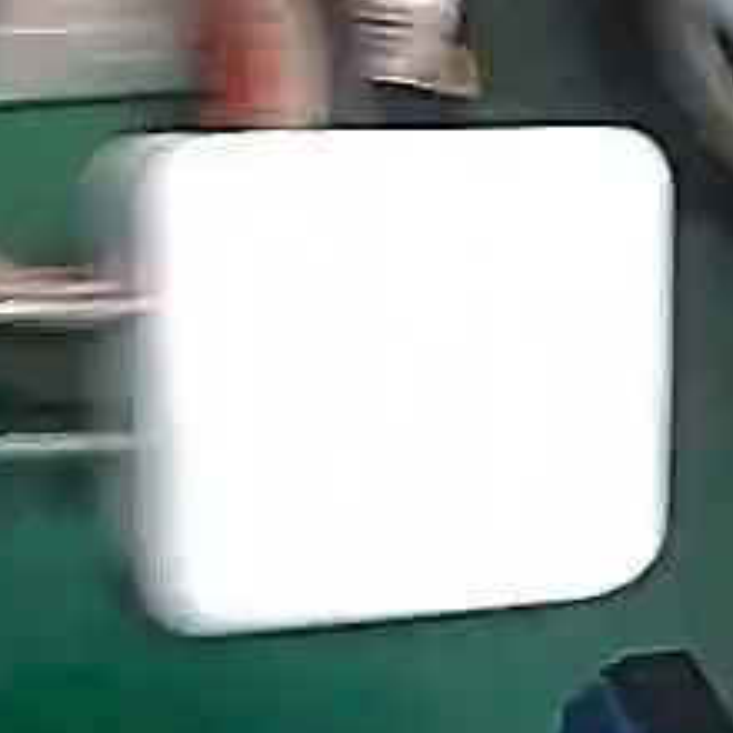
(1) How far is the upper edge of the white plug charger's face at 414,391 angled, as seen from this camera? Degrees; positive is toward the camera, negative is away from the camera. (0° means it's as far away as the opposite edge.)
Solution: 8
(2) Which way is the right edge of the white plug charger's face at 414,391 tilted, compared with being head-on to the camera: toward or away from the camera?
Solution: Away.
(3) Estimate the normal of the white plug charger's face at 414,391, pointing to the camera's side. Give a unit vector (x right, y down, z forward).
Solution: [0.34, 0.12, -0.93]
